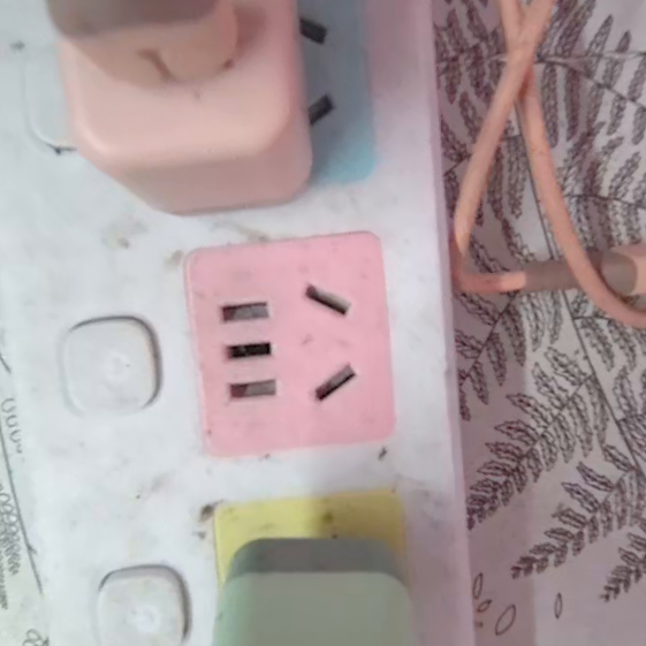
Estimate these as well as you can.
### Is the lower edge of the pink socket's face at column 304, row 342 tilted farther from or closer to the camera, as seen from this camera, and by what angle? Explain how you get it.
Normal (right, down, forward): (0.03, 0.07, -1.00)
Result: 5° farther from the camera

